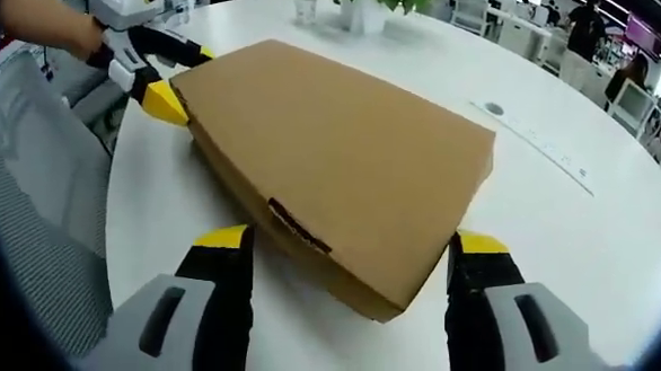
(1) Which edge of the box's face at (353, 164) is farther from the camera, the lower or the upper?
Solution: Upper.
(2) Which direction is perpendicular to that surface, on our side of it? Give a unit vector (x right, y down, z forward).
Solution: (-0.02, -0.60, -0.80)
